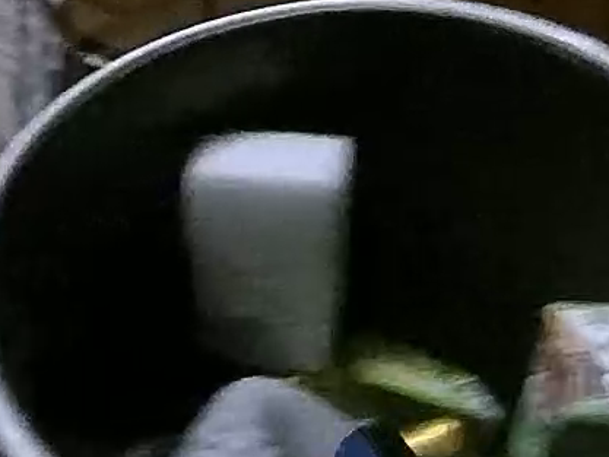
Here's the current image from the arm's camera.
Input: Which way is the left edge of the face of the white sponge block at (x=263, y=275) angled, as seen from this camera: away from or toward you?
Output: away from me
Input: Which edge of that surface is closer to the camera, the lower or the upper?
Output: the upper edge
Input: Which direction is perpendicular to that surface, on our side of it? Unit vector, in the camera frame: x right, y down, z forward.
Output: (-0.12, 0.49, -0.86)
